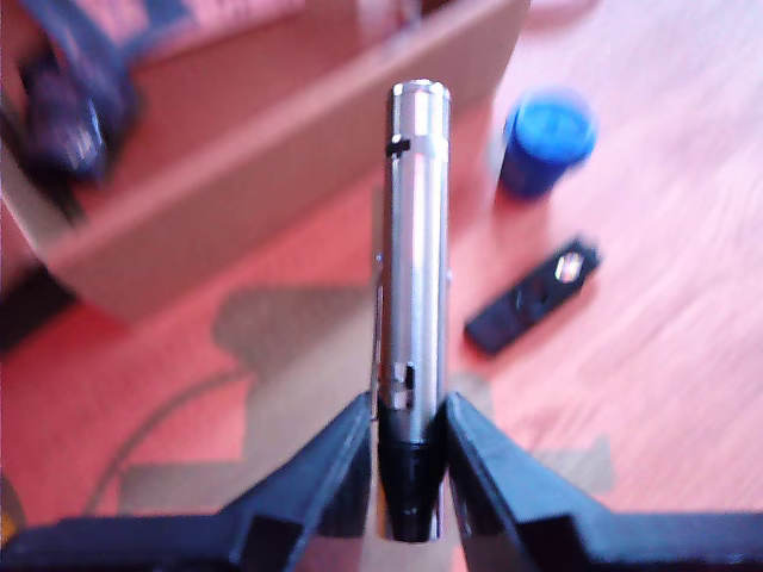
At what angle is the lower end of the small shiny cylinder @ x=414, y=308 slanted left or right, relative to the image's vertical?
left by 1°
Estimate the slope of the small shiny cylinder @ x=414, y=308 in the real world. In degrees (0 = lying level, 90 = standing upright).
8°
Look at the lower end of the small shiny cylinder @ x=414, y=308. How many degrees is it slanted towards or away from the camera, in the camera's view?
towards by 11°
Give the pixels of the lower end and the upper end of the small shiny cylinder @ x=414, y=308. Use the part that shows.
x=408, y=541 and x=420, y=80
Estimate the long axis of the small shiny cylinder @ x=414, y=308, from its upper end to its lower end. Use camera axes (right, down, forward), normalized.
(-0.04, 0.98, -0.20)
